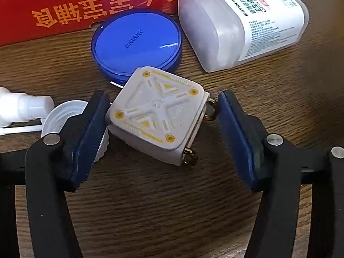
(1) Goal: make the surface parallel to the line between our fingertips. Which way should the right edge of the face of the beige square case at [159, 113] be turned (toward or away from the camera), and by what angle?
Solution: turn it 4° away from the camera
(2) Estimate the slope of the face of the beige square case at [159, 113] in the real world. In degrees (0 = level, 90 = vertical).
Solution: 1°
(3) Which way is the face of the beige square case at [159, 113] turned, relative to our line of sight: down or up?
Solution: up
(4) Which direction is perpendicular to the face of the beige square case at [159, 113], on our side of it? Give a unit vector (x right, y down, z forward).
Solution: x=-0.03, y=-0.34, z=-0.94
